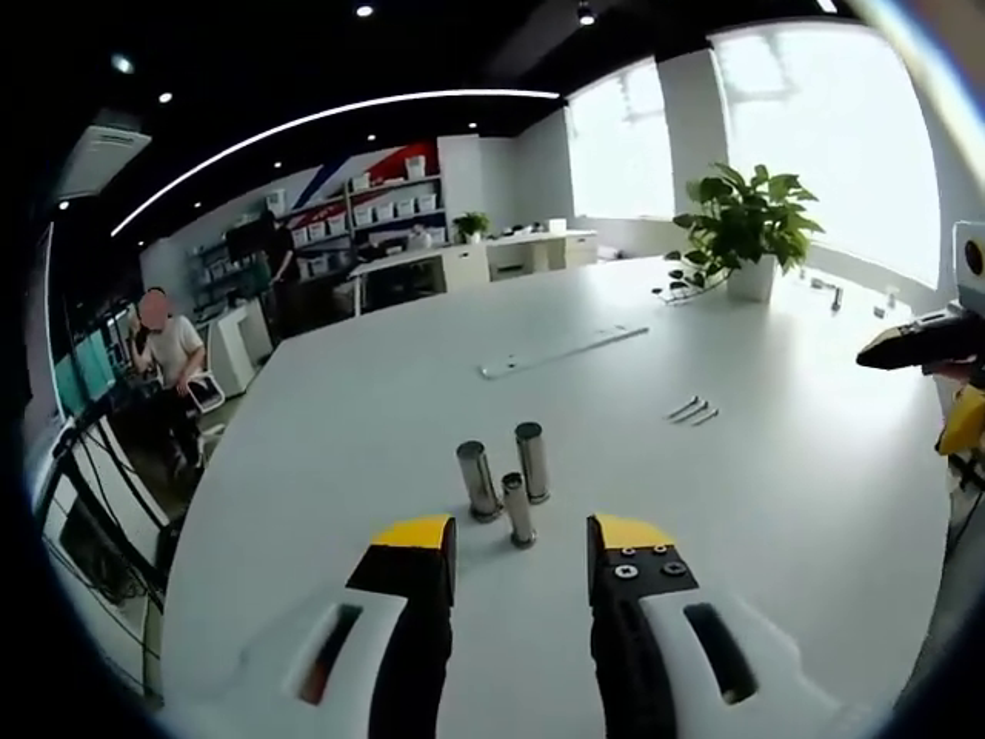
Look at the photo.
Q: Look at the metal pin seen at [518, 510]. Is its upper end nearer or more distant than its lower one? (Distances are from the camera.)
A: nearer
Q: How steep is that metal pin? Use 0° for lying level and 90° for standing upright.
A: 87°
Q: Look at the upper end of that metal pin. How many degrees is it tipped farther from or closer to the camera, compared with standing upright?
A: 3° farther
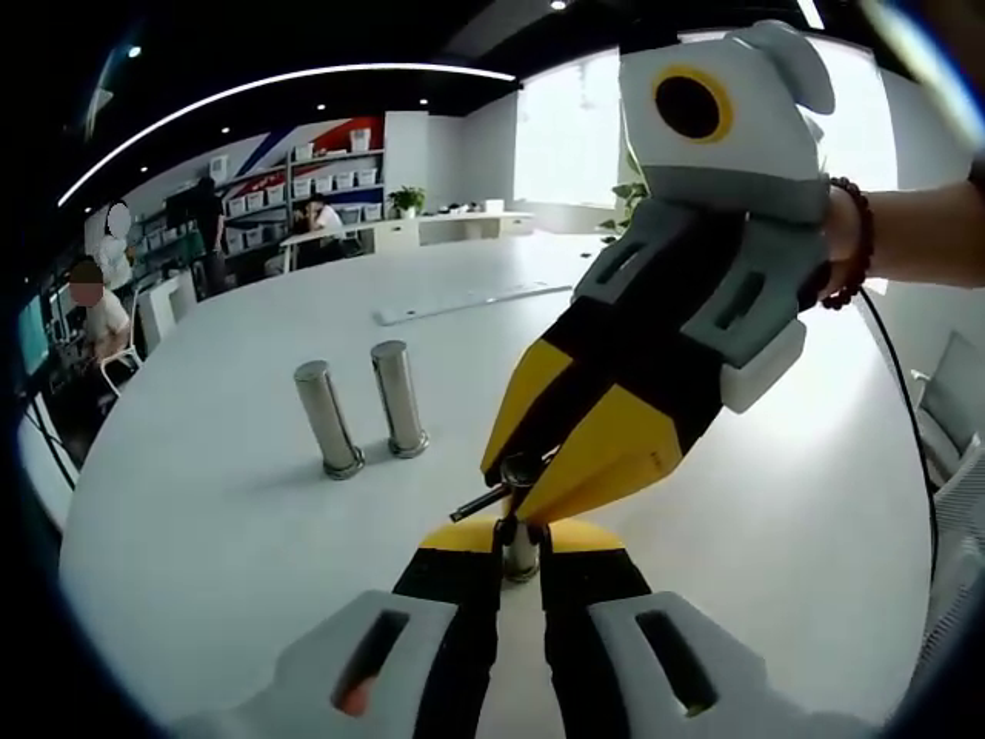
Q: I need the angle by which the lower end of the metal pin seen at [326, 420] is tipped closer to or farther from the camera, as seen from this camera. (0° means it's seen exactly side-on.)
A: 34° farther
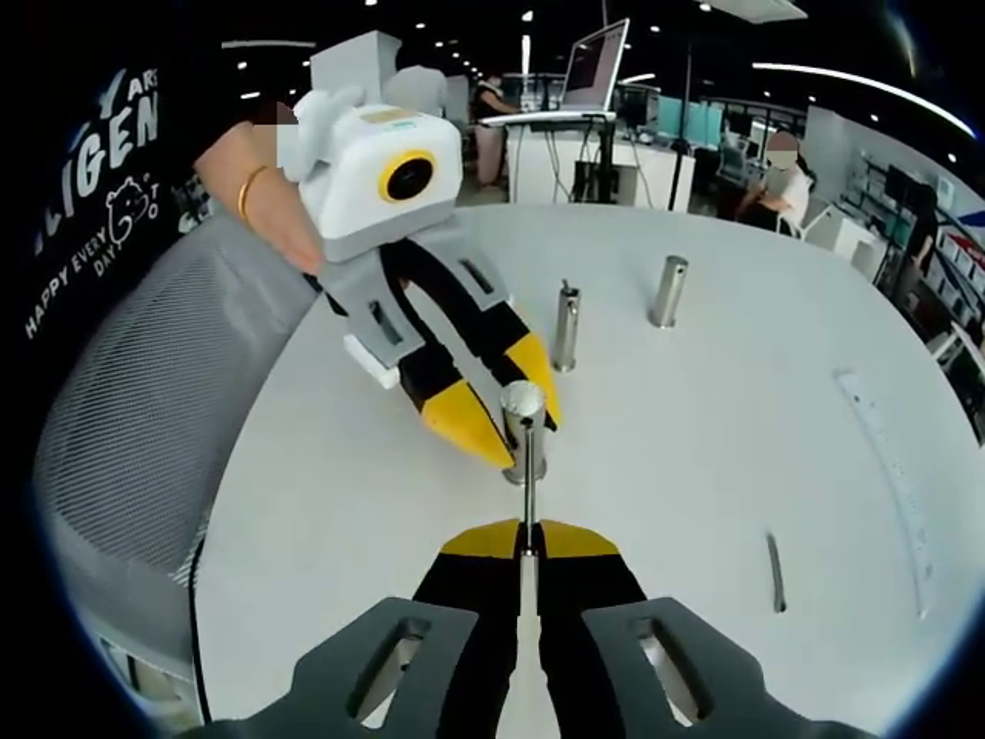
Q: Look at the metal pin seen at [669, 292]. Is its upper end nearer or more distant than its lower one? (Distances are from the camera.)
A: nearer
